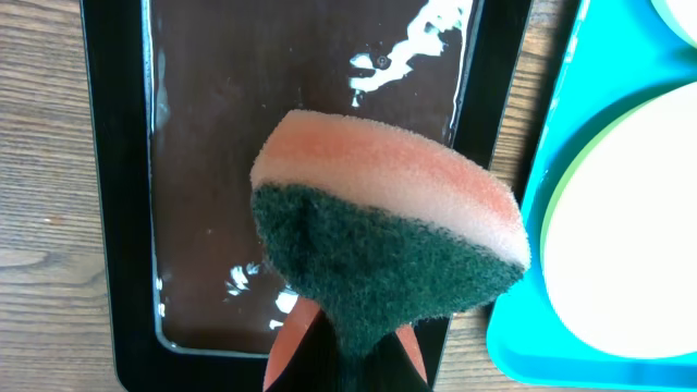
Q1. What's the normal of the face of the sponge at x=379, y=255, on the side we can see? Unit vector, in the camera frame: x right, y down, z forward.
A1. [-0.18, 0.48, -0.86]

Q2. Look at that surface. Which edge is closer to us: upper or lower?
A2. upper

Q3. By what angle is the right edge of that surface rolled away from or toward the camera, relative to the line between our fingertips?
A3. toward by 10°

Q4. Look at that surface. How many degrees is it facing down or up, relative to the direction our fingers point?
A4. down by 3°

